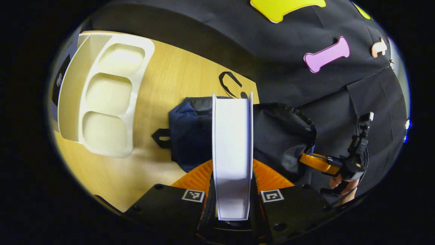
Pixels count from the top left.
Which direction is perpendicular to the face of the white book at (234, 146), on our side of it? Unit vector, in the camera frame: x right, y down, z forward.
x=-0.10, y=-0.04, z=-0.99
